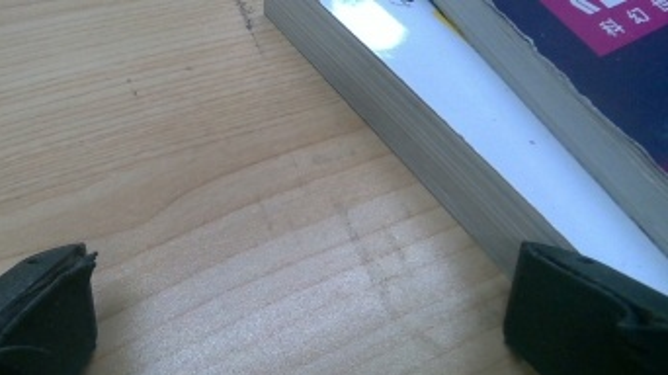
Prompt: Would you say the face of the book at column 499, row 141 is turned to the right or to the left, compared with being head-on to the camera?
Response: Right.

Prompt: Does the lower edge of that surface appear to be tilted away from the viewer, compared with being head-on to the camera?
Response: No.

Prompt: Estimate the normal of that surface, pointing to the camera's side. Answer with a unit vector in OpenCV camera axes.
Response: (0.14, -0.52, -0.84)

